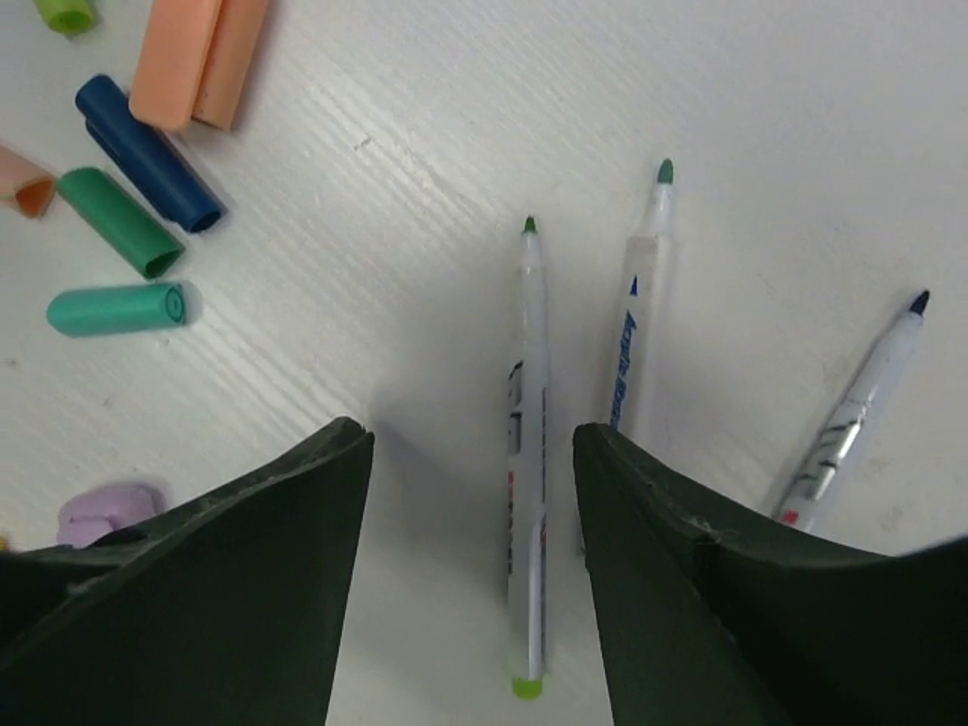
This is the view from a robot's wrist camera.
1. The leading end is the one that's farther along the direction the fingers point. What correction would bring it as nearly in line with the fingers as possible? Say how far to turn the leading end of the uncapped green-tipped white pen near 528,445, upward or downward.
turn it 48° downward
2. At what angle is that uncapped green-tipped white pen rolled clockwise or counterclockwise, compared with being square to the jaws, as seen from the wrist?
0°
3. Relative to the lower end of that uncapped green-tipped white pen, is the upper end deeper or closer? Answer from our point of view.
closer
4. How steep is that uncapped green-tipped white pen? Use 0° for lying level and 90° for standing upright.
0°
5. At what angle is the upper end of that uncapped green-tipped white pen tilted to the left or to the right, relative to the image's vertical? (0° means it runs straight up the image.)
1° to the right
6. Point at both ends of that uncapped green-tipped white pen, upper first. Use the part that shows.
533,217 and 523,697
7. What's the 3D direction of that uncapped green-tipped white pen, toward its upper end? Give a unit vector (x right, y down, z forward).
[0.01, -0.99, -0.15]
